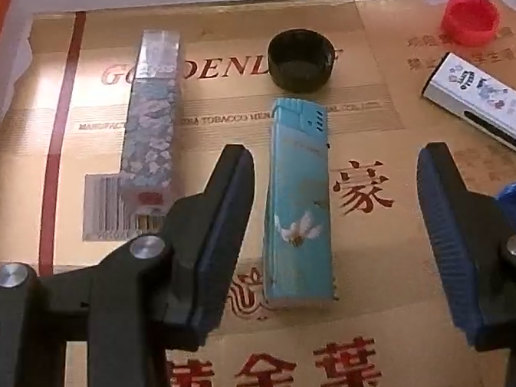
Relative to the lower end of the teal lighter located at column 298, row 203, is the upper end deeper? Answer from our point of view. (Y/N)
Y
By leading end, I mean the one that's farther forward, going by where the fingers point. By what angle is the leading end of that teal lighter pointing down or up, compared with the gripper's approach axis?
32° up.
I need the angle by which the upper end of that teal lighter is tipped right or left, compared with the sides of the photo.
0°.
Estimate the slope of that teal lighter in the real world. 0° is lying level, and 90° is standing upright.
1°.
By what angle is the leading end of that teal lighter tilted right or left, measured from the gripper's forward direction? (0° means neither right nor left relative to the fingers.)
2° left.
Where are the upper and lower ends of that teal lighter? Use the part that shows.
column 299, row 98 and column 298, row 307
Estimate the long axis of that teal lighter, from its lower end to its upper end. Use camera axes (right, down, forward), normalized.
(0.06, -0.92, 0.39)
